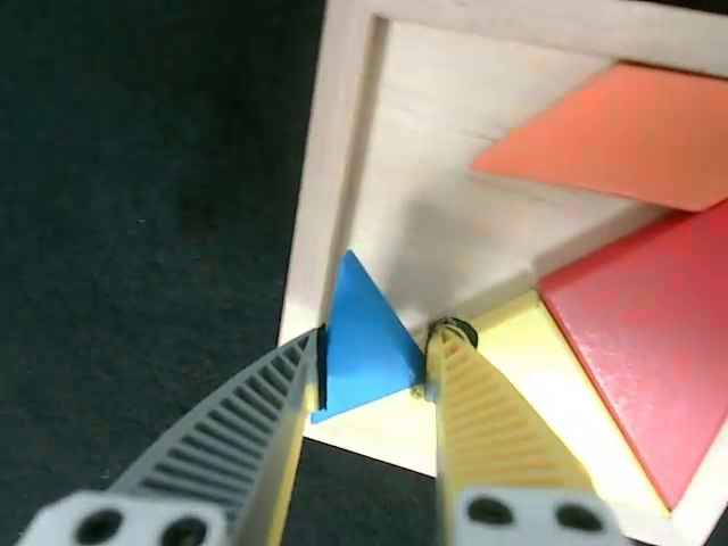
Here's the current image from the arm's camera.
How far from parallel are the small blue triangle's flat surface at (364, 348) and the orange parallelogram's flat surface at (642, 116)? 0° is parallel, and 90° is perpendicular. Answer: 23°
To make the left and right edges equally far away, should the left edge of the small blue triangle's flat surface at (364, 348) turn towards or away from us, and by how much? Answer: turn it 4° towards us
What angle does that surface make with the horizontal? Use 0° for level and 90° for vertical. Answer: 16°
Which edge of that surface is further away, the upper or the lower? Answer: the lower edge
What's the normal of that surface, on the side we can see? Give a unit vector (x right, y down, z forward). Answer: [-0.06, 0.13, -0.99]
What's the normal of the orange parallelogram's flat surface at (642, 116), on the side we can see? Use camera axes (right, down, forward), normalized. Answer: [-0.31, 0.42, -0.85]
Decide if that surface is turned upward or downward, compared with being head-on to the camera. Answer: downward
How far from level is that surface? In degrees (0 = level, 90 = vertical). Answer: 8°
